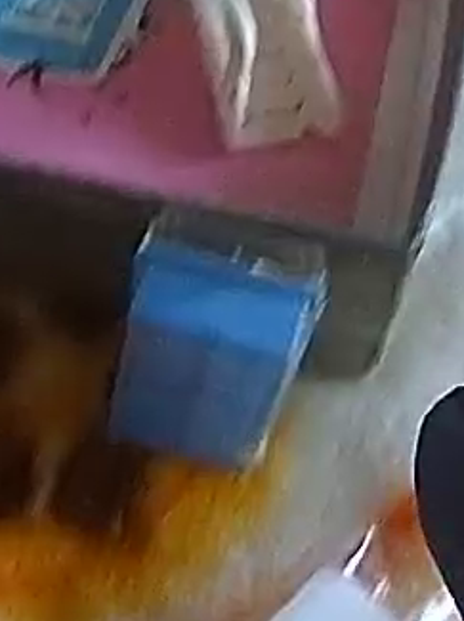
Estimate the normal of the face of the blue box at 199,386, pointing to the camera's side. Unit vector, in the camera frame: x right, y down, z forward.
x=-0.23, y=0.75, z=-0.62

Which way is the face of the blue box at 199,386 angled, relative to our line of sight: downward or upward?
down

